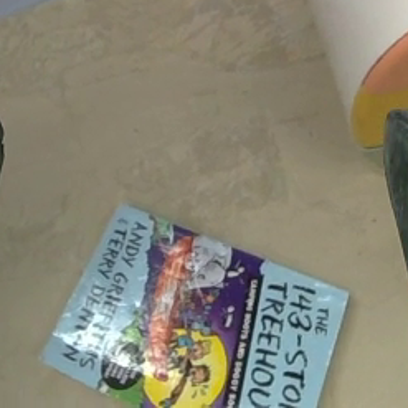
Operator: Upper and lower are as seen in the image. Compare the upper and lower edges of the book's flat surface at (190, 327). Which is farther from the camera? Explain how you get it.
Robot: Normal (right, down, forward): x=-0.13, y=-0.36, z=-0.93
Result: upper
